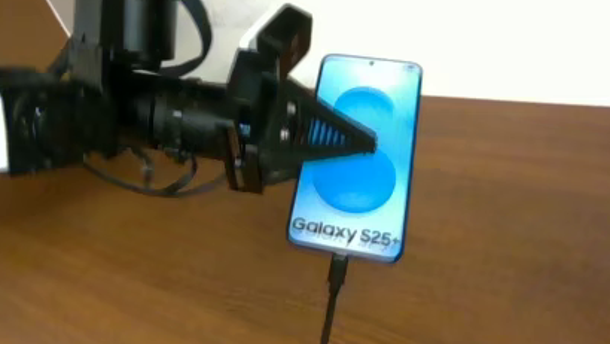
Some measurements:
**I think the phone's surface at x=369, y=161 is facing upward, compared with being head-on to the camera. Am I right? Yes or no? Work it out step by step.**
Normal (right, down, forward): x=0.02, y=-0.40, z=-0.92
Result: yes

